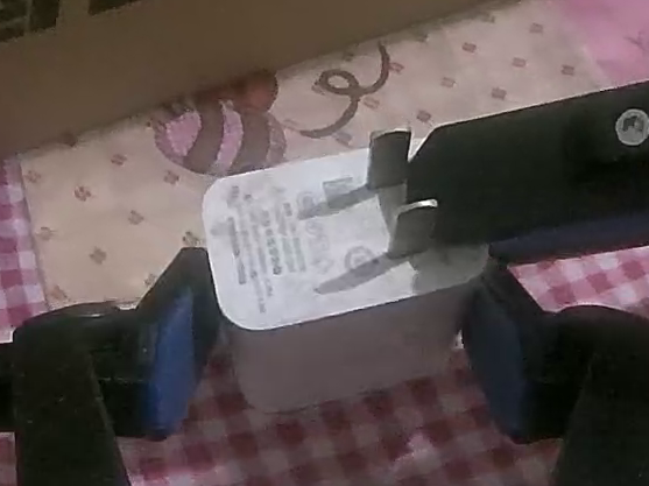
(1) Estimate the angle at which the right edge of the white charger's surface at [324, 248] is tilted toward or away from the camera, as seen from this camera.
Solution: toward the camera by 4 degrees
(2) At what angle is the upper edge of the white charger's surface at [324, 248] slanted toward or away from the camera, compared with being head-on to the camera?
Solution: away from the camera by 25 degrees
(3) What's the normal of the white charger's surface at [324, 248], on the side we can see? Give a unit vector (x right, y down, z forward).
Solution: x=-0.06, y=-0.43, z=-0.90
